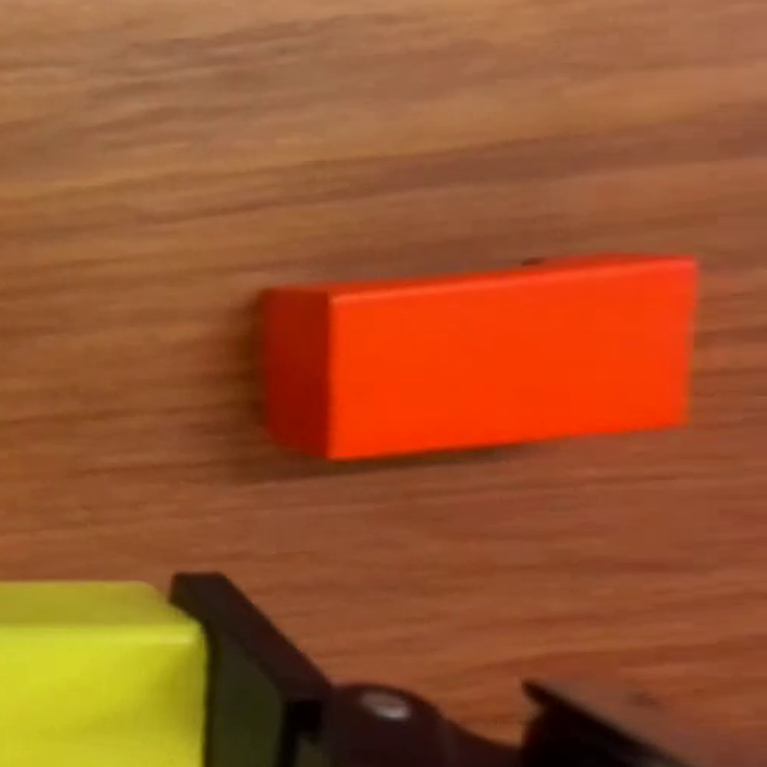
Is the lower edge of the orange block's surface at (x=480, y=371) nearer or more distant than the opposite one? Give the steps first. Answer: Normal (right, down, forward): (0.43, 0.14, -0.89)
Result: more distant
